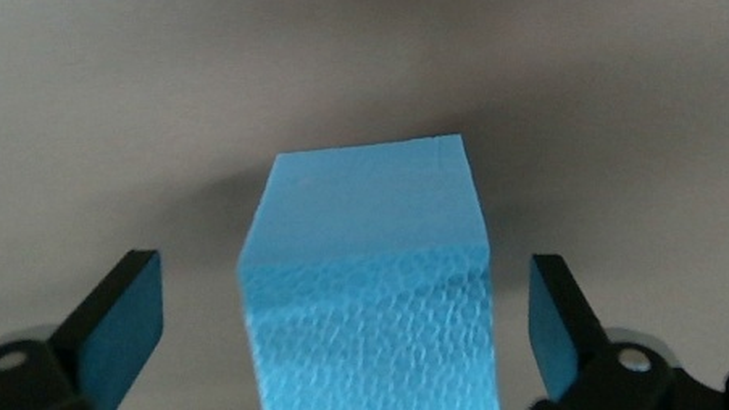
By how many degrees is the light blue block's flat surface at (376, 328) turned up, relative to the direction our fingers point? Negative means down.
-7
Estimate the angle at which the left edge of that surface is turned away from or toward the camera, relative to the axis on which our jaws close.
0°
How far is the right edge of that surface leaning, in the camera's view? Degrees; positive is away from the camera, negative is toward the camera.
-1
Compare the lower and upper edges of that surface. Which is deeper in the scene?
The lower edge
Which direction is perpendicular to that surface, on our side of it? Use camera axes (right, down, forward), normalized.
x=-0.03, y=0.47, z=-0.88
